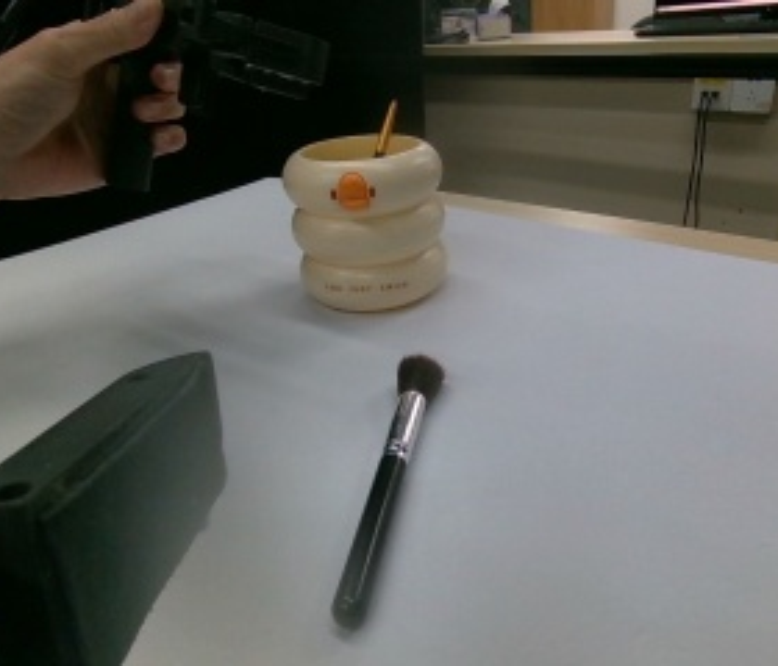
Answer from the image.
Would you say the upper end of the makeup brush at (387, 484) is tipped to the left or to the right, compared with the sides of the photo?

Right

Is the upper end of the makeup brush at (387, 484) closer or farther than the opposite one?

Farther

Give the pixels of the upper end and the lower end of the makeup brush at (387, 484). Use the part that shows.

(426, 356) and (343, 627)

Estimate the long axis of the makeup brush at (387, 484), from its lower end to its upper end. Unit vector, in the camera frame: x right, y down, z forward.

(0.22, -0.51, 0.83)

